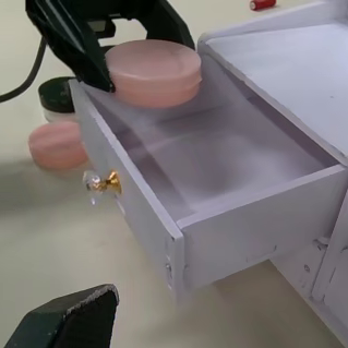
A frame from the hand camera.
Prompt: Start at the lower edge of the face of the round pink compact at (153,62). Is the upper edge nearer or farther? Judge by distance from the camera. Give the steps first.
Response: Normal (right, down, forward): (0.00, -0.79, -0.61)
Result: Farther.

